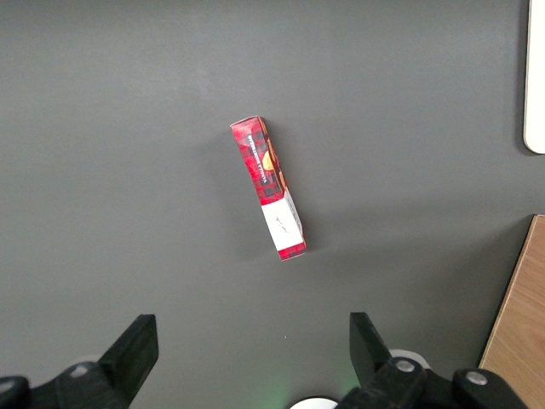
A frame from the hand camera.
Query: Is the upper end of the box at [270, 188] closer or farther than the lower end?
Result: closer
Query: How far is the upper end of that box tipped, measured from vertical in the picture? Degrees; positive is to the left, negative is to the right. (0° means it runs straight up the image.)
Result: 20
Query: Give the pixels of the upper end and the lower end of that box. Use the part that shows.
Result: [245, 118] and [295, 256]
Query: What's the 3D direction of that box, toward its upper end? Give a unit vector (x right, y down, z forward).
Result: [-0.34, -0.92, -0.19]
